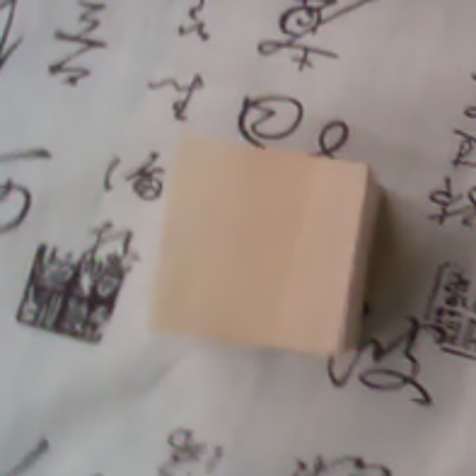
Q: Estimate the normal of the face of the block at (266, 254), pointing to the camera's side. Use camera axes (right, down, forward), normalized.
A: [-0.21, -0.11, -0.97]
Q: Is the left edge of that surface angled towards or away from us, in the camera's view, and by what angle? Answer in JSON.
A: {"direction": "away", "degrees": 10}
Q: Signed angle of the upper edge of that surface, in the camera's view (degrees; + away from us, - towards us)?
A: 6
